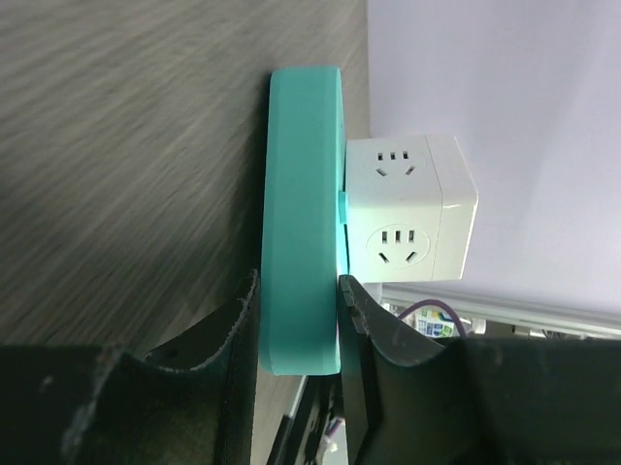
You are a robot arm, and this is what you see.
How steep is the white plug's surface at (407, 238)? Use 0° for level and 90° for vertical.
78°
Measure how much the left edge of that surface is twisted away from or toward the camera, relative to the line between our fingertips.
6° away from the camera
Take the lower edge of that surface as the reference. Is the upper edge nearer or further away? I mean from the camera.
nearer
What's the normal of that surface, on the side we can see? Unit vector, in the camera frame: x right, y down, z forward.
[-0.10, 0.67, -0.74]
